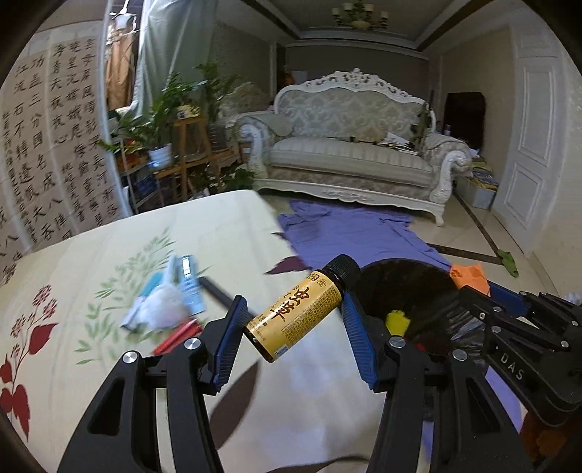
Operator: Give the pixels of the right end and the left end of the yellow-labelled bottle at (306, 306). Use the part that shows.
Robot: (353, 260) and (256, 349)
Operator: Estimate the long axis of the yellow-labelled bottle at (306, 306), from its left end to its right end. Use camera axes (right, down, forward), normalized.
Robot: (0.72, -0.52, 0.47)
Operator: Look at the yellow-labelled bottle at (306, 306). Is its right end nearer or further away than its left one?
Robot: further away
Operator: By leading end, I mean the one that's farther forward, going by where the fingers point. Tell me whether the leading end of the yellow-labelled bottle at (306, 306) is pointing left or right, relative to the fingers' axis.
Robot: right
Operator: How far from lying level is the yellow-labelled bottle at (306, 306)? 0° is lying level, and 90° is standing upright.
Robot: 8 deg
